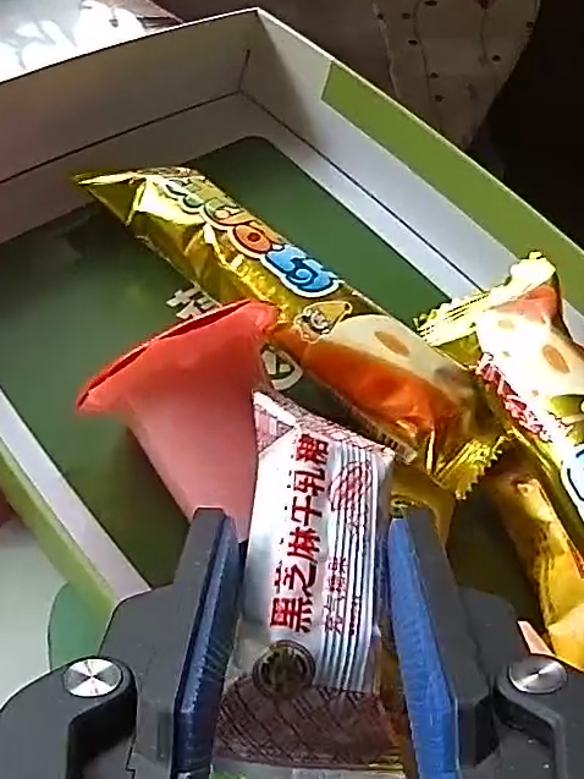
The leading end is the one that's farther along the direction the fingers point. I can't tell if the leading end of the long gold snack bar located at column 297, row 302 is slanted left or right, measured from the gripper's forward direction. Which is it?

Left

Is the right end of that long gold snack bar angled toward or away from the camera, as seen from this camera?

Toward

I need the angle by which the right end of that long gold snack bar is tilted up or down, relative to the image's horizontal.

38 deg down

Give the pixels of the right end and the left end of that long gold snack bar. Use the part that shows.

column 495, row 456 and column 98, row 149

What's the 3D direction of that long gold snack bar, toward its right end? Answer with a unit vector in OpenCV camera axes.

[0.72, 0.60, -0.36]

